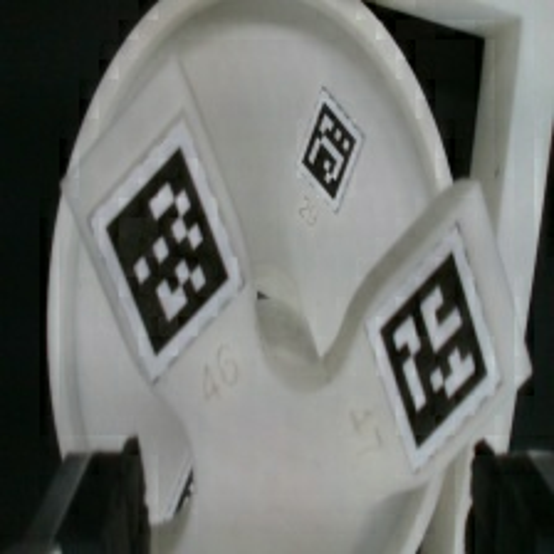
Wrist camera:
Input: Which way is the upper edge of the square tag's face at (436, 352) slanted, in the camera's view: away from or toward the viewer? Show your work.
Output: Normal (right, down, forward): (0.05, 0.17, -0.98)
Result: Toward
